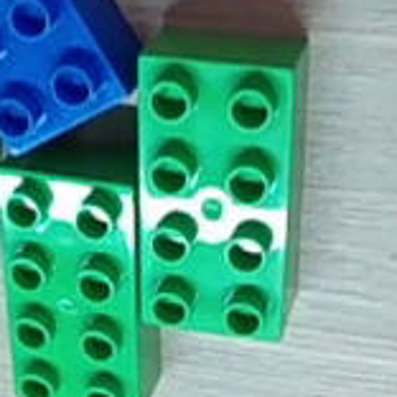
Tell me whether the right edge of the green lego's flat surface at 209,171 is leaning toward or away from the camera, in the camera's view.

Toward

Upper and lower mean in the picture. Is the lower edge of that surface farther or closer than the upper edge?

Farther

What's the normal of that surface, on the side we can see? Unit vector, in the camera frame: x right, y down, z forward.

[-0.25, 0.42, -0.87]

